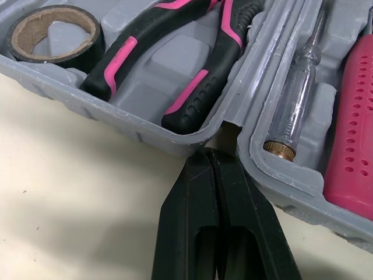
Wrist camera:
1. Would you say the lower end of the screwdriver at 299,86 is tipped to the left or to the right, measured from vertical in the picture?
to the left
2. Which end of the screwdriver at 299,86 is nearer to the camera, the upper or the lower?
the lower end
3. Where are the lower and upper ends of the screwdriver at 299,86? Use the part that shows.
277,156 and 326,0
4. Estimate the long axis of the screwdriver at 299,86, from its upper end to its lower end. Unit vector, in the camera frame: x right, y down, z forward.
(-0.44, 0.80, -0.41)
